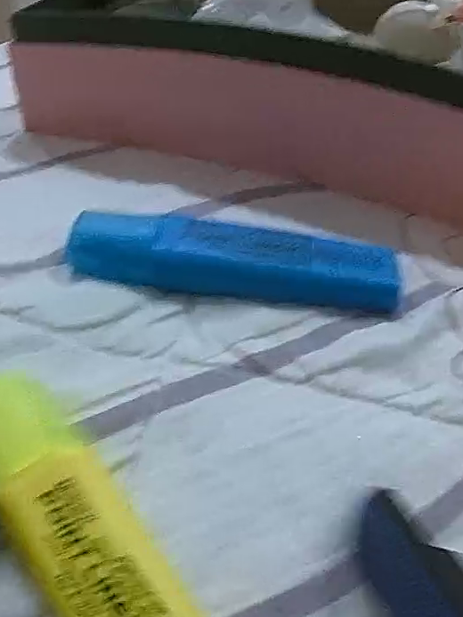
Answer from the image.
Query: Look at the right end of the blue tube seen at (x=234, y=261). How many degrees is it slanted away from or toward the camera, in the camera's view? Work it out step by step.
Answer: Ends: right (x=401, y=286); left (x=66, y=243)
Axis, left to right (right, down, forward): (0.99, 0.13, -0.02)
Result: 1 degree toward the camera.
